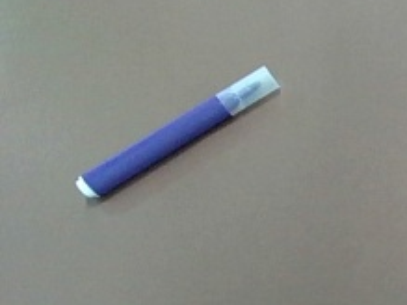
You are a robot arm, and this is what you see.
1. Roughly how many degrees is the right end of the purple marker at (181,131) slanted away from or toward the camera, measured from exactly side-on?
6 degrees toward
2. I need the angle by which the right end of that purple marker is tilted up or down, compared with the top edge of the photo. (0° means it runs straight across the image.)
31 degrees up
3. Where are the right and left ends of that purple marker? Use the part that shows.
(272,76) and (82,192)
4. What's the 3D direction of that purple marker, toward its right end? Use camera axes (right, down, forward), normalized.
x=0.81, y=-0.58, z=-0.10
